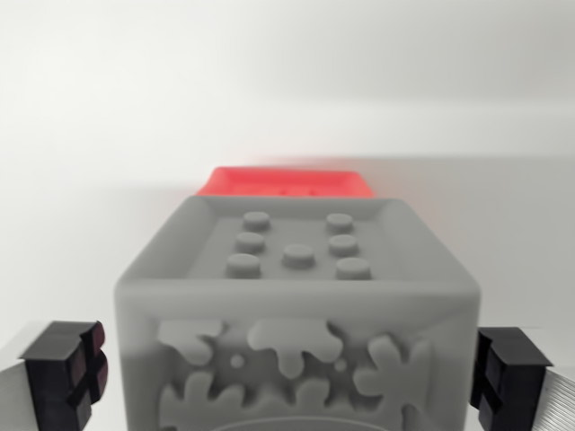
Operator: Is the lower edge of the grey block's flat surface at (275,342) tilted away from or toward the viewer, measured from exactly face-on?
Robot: away from the viewer
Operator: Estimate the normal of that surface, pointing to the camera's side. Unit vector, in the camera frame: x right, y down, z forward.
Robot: [-0.01, 0.24, -0.97]
